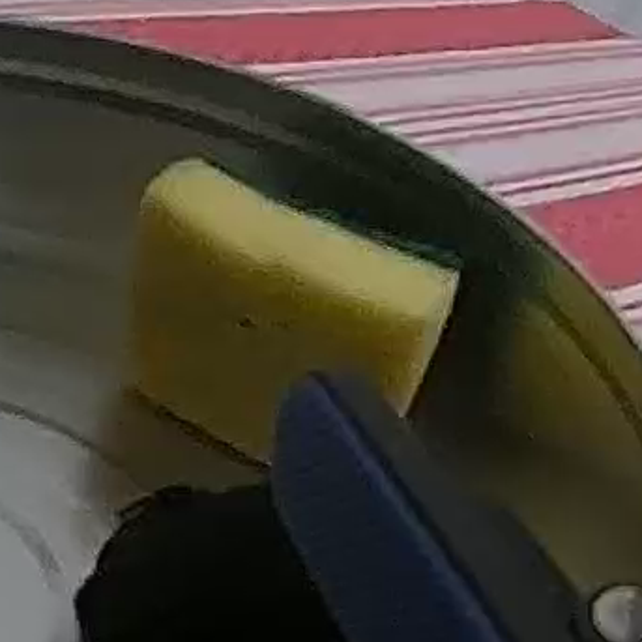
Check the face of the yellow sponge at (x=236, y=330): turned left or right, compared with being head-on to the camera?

left

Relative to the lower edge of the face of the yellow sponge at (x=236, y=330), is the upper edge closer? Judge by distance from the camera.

yes

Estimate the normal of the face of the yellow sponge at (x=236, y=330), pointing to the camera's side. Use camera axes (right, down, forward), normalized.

[-0.36, 0.42, -0.83]

